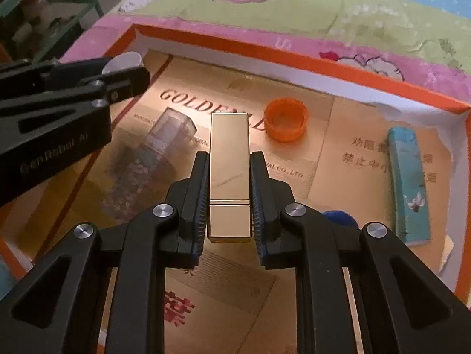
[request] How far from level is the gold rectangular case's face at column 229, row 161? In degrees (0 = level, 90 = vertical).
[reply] 5 degrees.
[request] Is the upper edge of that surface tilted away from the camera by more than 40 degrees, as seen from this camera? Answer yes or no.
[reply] No.
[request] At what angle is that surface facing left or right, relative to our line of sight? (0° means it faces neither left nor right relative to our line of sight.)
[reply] 2 degrees left.
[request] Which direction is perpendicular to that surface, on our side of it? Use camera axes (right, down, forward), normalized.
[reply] (-0.01, -0.35, -0.94)
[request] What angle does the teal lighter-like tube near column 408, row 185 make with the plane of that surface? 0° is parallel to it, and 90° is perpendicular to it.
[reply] 3 degrees.
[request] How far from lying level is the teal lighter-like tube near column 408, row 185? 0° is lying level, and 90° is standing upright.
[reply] 2 degrees.
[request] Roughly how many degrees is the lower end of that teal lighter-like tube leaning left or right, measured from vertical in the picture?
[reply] 7 degrees right.
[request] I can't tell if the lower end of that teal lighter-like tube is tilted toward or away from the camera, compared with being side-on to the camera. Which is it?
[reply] Toward.
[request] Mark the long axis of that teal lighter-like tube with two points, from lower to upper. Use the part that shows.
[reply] column 413, row 246 and column 397, row 125
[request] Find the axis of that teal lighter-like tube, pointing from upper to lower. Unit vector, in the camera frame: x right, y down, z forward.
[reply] (-0.17, 0.91, -0.39)
